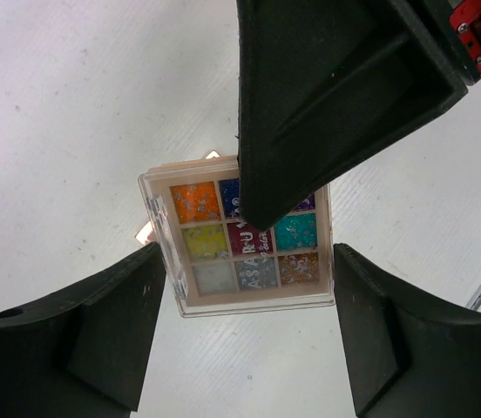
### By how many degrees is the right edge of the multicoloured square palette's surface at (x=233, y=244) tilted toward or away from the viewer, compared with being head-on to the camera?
4 deg toward the viewer

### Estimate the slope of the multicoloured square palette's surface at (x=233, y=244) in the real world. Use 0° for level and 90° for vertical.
20 deg

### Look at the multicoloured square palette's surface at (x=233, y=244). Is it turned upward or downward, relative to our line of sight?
downward

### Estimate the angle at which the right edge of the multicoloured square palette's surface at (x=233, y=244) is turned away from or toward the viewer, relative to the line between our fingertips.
1 deg away from the viewer

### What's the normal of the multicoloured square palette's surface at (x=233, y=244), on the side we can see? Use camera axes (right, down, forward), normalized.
[-0.04, 0.37, -0.93]

